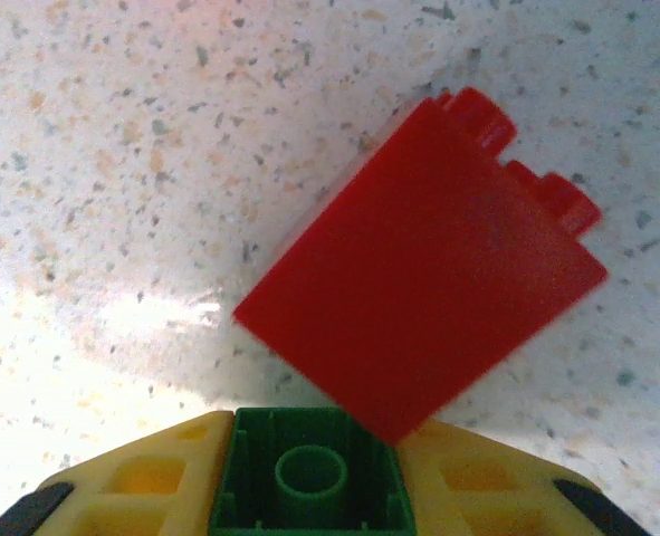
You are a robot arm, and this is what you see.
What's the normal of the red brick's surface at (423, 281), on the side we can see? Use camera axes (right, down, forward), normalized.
x=-0.08, y=0.32, z=-0.94
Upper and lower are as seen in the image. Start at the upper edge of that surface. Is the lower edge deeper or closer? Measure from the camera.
deeper
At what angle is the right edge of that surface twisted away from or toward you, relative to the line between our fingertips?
toward by 7°
